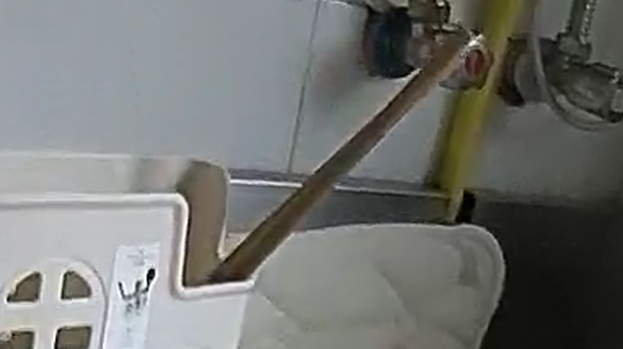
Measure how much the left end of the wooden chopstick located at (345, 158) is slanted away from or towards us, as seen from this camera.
away by 7 deg

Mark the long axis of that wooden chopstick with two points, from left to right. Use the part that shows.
(218, 285) and (472, 33)

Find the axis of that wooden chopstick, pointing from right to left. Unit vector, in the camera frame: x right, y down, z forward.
[-0.70, 0.70, 0.15]

